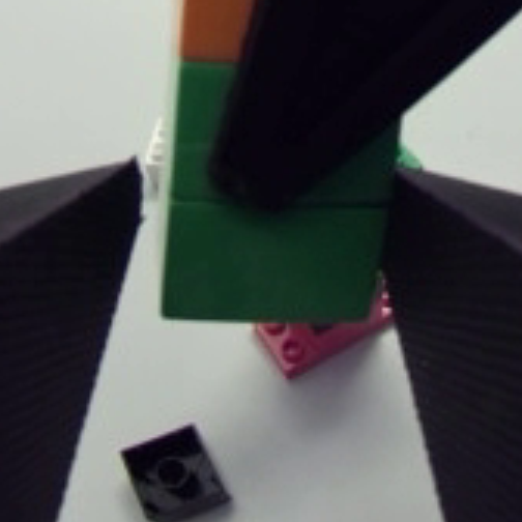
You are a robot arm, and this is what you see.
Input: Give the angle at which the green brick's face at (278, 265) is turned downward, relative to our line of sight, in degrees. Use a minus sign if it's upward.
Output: 26
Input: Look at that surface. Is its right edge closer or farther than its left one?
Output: farther
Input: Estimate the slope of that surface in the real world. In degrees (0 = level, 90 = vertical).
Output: 58 degrees
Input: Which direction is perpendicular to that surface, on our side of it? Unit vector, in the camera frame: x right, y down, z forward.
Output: (0.13, 0.44, -0.89)
